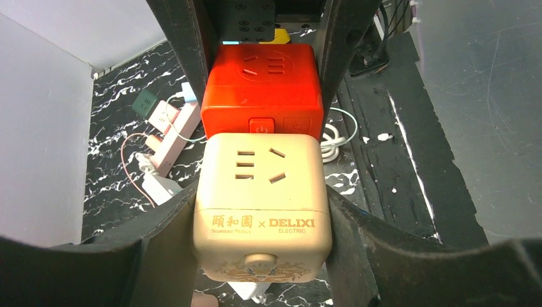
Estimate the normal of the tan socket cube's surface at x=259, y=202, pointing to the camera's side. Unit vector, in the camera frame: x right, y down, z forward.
[0.02, -0.62, -0.79]
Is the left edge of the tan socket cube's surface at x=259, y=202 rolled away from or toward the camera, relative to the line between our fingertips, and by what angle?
0°
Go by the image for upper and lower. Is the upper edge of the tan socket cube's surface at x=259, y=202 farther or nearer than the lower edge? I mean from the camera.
farther
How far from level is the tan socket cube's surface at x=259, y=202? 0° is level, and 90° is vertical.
32°
